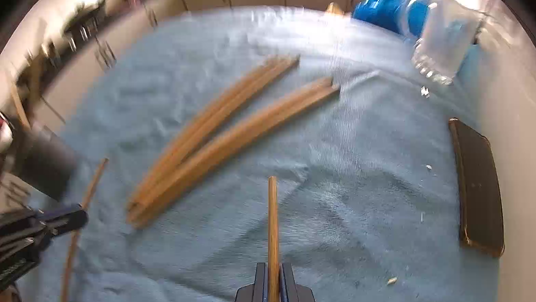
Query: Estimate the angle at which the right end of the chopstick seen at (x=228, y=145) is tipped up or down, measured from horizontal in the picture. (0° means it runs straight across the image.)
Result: up by 35°
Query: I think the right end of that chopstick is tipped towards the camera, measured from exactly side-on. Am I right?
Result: no
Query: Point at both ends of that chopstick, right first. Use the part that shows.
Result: (x=335, y=82) and (x=131, y=224)
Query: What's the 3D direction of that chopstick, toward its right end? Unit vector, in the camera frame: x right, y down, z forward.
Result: (0.78, -0.55, 0.30)
